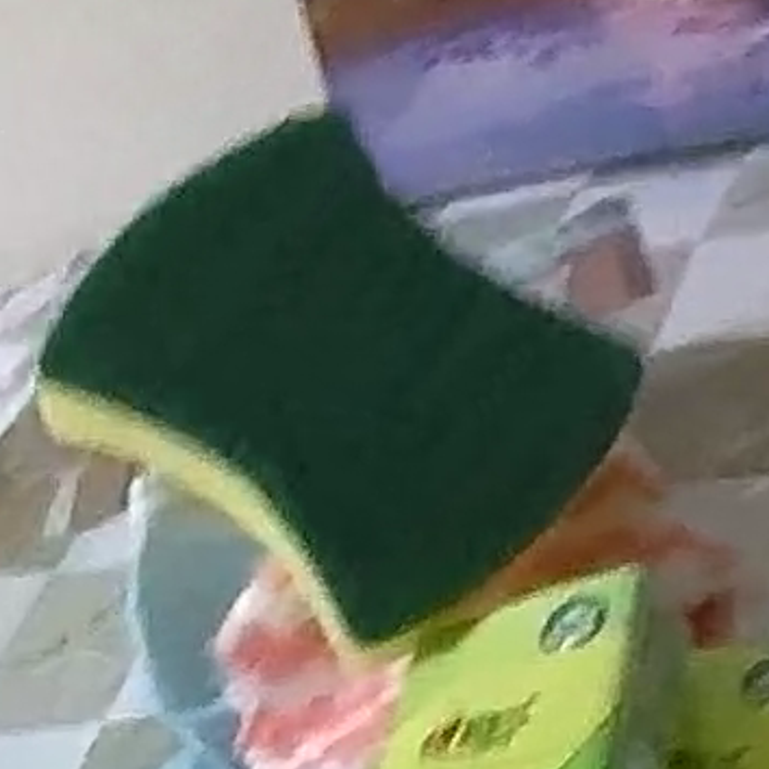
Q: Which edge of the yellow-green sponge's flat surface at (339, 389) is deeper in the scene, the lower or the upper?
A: upper
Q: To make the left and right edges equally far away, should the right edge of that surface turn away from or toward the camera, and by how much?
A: 0°
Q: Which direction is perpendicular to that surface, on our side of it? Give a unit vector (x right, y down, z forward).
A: (0.03, -0.40, -0.92)
